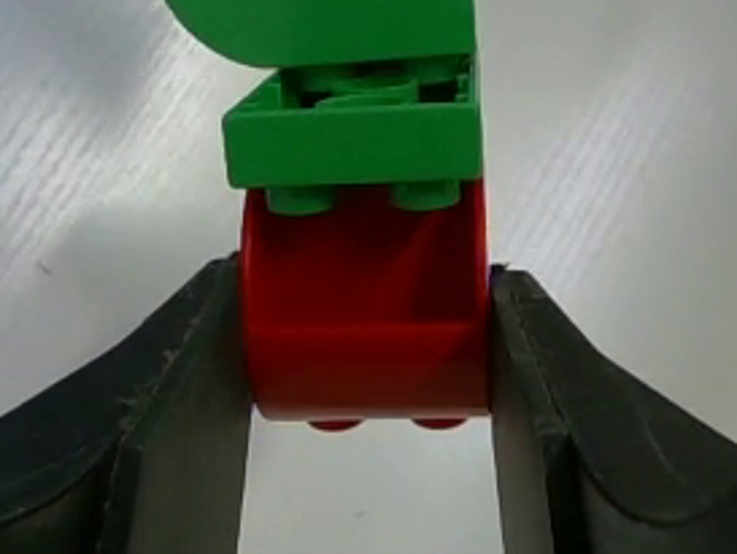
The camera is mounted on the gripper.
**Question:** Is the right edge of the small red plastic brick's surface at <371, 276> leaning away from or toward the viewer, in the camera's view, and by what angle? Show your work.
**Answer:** Normal (right, down, forward): [-0.10, -0.10, -0.99]
Result: 6° toward the viewer

